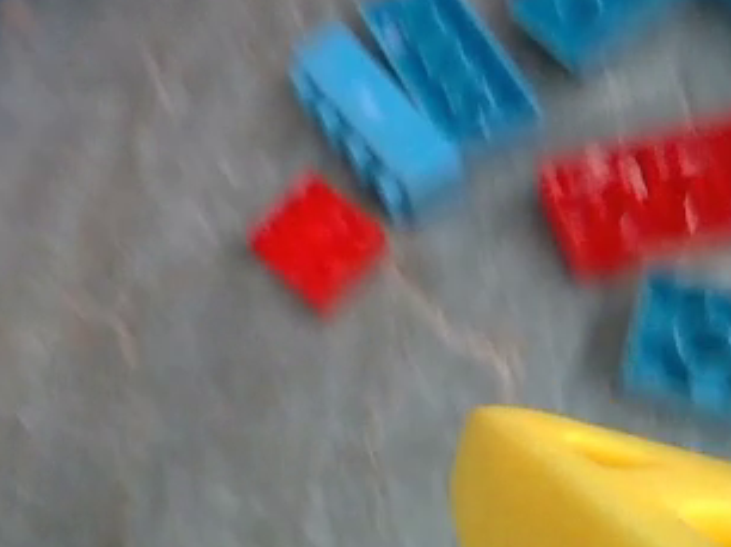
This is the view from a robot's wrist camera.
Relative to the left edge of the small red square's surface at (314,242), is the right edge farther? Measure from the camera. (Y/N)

N

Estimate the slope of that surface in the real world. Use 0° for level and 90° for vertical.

2°

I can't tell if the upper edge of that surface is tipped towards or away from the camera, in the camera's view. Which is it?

Away

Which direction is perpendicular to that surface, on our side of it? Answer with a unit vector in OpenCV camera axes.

x=-0.12, y=-0.32, z=-0.94

